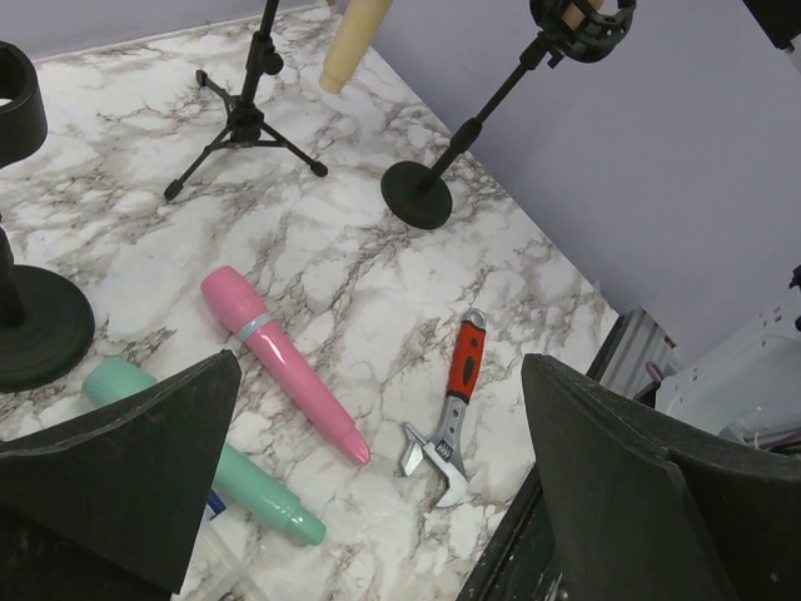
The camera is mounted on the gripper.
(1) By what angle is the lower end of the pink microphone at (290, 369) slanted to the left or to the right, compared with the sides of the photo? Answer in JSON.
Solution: {"direction": "right", "degrees": 39}
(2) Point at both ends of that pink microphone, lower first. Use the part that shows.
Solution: (367, 462) and (211, 273)
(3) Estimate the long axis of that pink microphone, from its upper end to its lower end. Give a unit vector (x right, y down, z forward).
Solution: (0.63, 0.78, 0.02)
